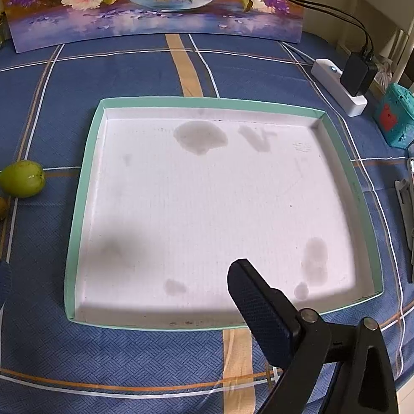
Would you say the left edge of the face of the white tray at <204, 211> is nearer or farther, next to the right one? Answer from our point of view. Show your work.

Normal (right, down, forward): (0.19, -0.44, -0.88)
Result: Nearer

